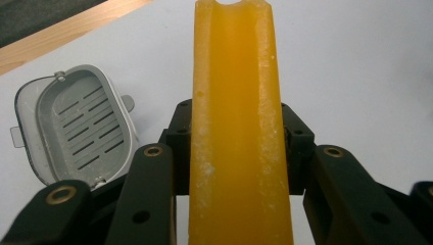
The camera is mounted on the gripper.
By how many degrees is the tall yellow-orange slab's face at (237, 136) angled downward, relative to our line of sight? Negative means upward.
-13
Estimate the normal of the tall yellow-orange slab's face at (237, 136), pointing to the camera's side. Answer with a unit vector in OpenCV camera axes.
(0.00, -0.28, -0.96)
